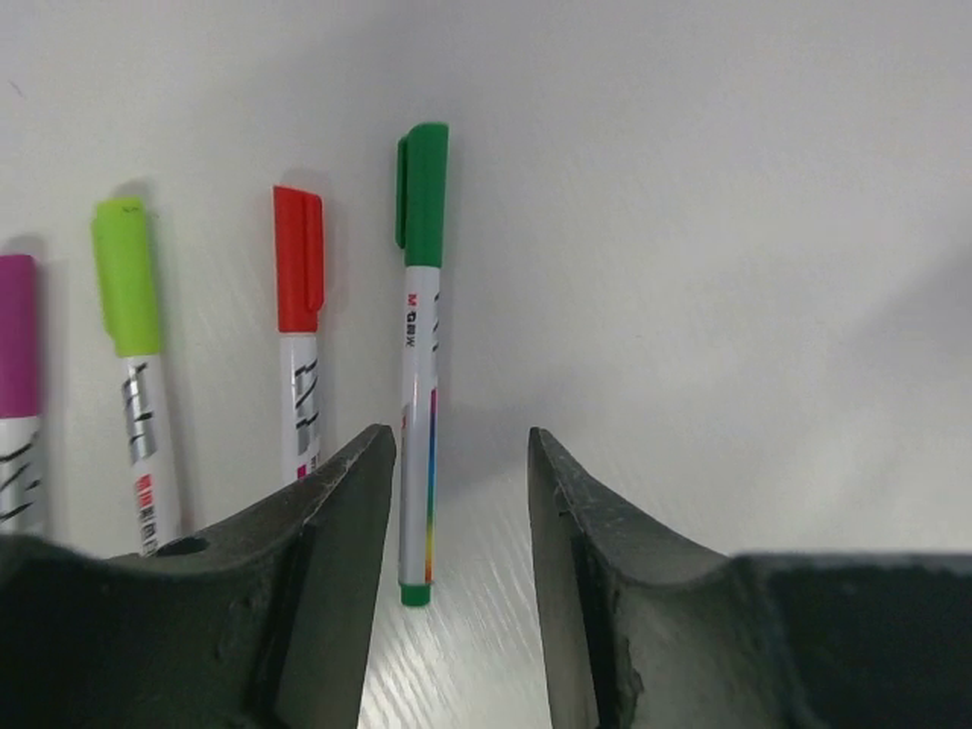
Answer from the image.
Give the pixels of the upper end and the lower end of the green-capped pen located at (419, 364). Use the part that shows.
(423, 121) and (416, 606)
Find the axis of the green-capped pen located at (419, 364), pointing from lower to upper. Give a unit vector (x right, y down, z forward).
x=0.02, y=-1.00, z=-0.07
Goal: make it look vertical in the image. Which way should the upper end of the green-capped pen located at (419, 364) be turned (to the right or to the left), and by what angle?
turn it 1 deg left
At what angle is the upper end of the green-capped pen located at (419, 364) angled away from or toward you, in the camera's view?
5 deg toward
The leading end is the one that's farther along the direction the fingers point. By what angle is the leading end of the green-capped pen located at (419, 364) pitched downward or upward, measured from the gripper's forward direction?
45 deg up
